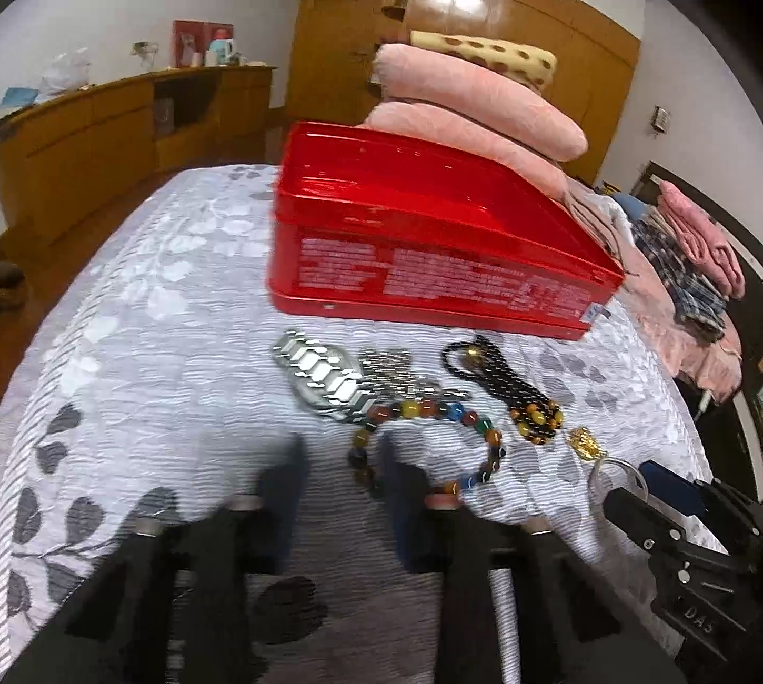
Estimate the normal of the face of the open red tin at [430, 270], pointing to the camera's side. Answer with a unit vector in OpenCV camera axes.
[0.15, 0.73, -0.66]

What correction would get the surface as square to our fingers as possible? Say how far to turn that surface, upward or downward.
turn it upward by 35°

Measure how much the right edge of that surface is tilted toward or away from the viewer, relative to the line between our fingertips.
away from the viewer by 4°

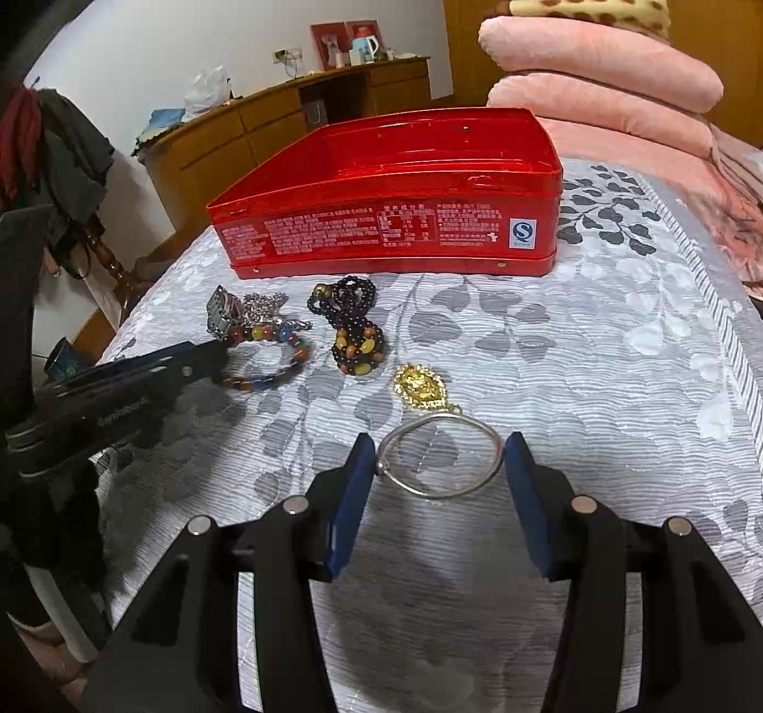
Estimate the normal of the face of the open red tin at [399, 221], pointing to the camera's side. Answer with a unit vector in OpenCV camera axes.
[-0.25, 0.77, -0.59]

